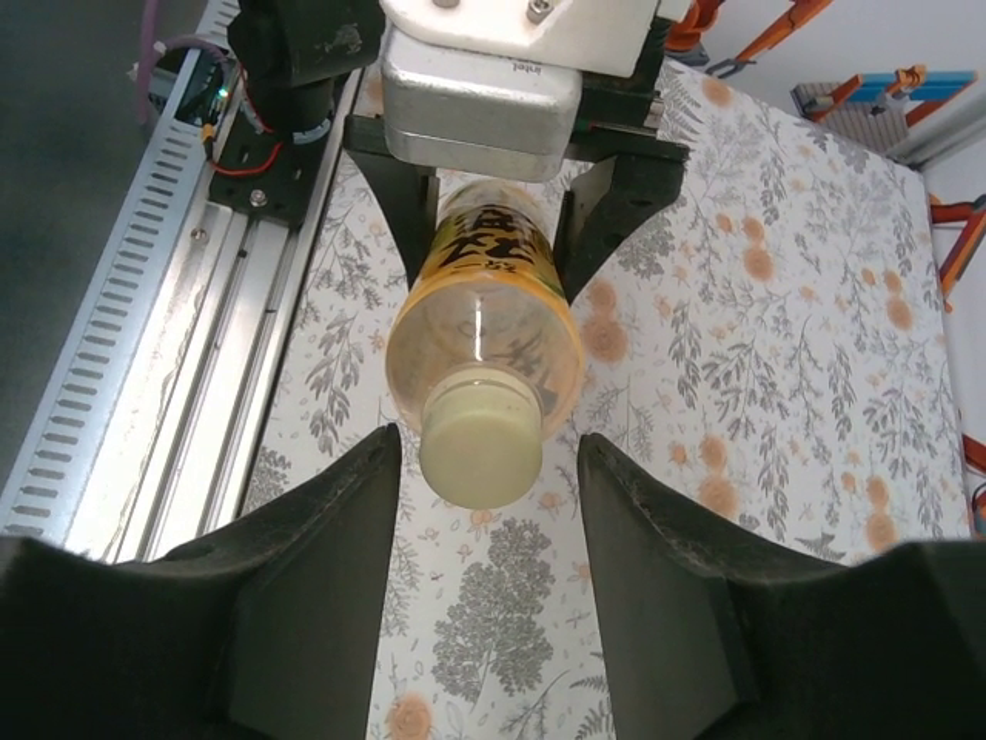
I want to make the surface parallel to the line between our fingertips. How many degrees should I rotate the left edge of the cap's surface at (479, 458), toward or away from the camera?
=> turn it away from the camera by 1°
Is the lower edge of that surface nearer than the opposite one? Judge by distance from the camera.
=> nope
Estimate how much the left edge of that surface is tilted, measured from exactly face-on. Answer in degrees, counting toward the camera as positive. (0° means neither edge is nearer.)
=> 0
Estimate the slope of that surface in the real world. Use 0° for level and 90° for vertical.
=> 45°
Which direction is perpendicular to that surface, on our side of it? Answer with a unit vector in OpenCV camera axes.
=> x=0.01, y=0.41, z=-0.91
